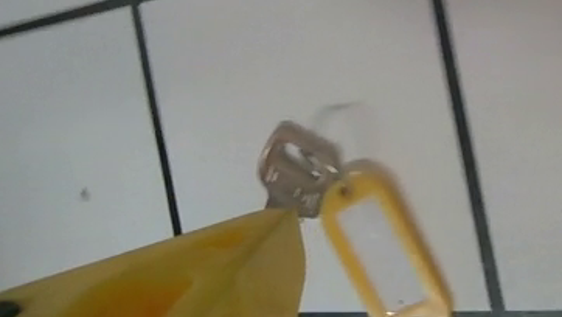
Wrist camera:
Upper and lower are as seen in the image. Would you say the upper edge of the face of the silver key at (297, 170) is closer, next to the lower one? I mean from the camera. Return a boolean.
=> true
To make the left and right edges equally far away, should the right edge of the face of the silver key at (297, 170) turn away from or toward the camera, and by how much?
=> turn it 37 degrees away from the camera
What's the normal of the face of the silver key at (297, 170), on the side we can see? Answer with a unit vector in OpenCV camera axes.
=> [-0.61, 0.24, -0.76]
